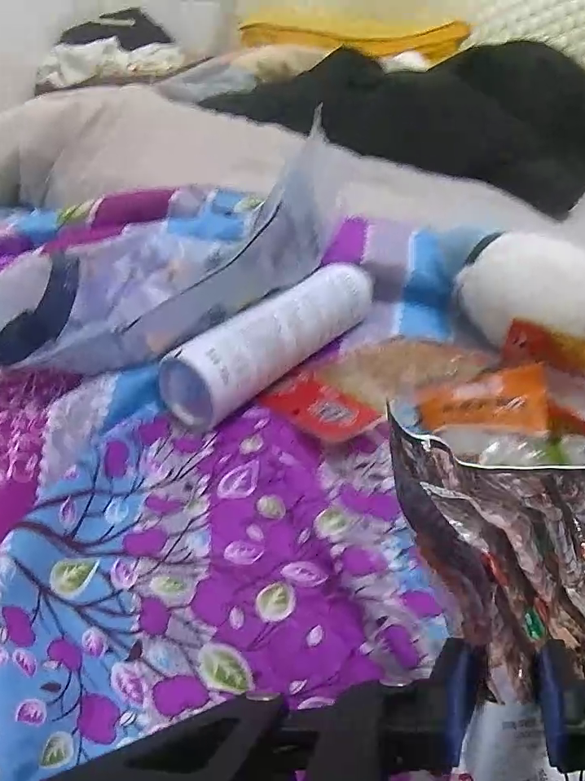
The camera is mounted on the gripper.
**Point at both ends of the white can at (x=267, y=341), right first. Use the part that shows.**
(x=371, y=280) and (x=167, y=408)

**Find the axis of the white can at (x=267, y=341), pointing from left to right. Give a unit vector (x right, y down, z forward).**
x=0.61, y=-0.45, z=0.65

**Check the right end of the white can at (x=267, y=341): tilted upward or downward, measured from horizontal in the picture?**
upward

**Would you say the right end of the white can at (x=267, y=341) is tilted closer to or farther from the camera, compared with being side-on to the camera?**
farther from the camera

